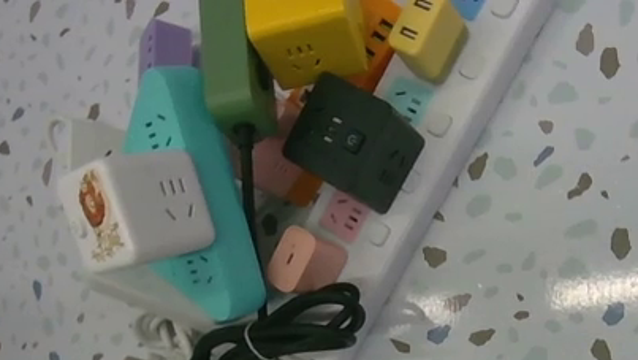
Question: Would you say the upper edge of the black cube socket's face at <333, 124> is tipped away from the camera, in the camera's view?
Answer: Yes.

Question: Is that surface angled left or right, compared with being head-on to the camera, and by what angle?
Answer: Left by 30 degrees.

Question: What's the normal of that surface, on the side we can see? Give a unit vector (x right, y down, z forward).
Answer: (-0.49, -0.29, -0.82)

